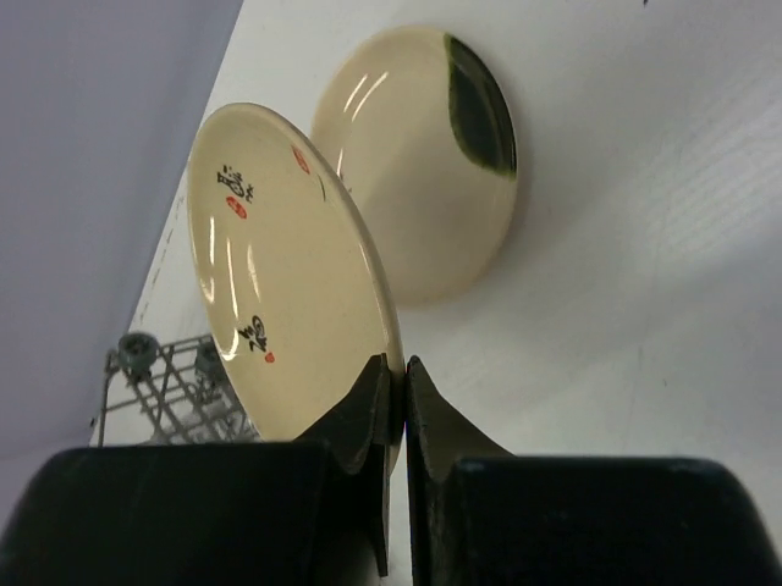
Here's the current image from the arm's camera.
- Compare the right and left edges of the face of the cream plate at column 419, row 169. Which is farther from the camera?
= Left.
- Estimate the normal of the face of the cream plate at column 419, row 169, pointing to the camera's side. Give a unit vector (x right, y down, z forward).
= [-0.70, 0.14, -0.70]
